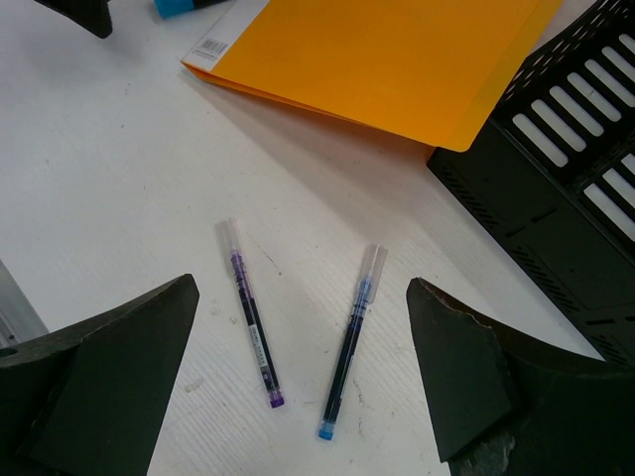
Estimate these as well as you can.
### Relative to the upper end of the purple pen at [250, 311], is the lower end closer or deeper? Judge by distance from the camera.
Closer.

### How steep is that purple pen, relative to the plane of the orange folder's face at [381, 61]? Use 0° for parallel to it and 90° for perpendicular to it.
13°.

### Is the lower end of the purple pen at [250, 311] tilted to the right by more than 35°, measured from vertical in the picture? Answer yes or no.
No.

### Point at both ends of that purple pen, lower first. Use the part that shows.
[278, 406] and [223, 220]

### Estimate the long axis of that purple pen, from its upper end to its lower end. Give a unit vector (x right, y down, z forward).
(0.33, 0.89, -0.32)

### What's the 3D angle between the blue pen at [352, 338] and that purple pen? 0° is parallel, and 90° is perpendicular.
37°.

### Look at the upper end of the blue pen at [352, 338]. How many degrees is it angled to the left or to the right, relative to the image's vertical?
16° right.

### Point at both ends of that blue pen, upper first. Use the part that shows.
[378, 245] and [323, 438]

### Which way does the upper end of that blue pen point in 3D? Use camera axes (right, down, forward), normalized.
(0.30, -0.90, 0.32)

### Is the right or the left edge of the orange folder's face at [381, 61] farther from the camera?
Left.

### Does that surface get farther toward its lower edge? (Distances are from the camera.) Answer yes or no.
No.

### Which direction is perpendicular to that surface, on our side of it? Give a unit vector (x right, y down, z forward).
(-0.24, -0.46, -0.85)

